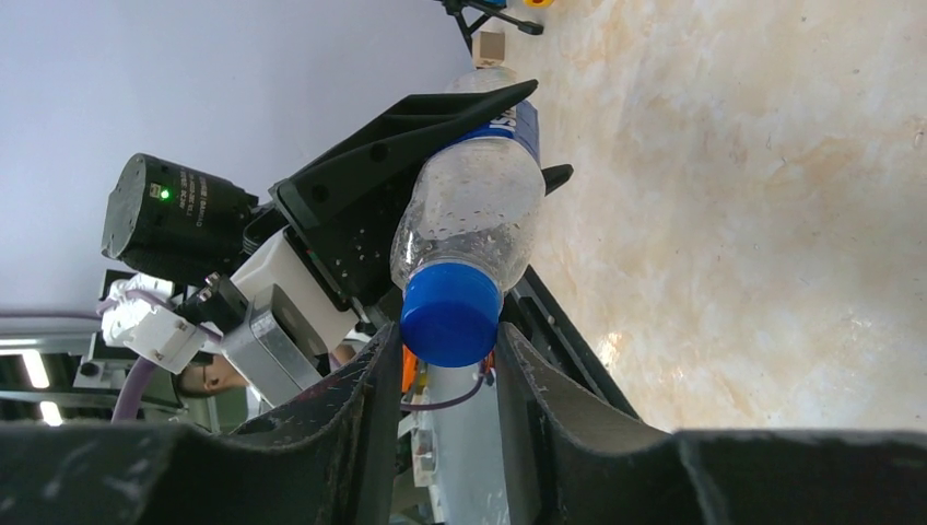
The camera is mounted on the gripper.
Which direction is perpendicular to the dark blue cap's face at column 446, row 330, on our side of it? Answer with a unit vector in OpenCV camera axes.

x=-0.09, y=0.41, z=-0.91

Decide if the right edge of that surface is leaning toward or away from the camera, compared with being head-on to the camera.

Toward

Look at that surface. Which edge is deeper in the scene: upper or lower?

The lower edge

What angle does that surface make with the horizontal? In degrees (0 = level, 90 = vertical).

71°

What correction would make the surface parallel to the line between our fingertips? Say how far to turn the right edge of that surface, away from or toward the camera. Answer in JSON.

{"turn": "away", "degrees": 5}

